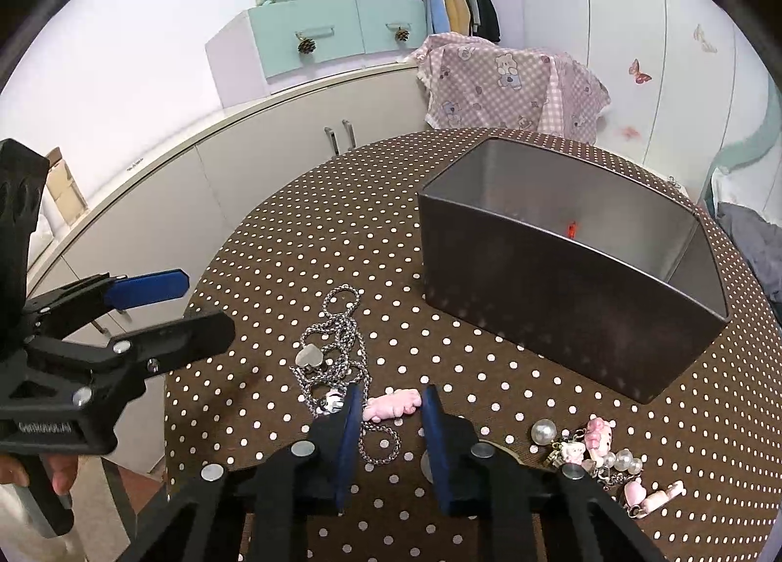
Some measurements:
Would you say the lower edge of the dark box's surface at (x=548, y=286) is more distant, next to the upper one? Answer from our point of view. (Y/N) Y
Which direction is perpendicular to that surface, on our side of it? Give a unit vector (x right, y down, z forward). x=-0.57, y=0.62, z=-0.54
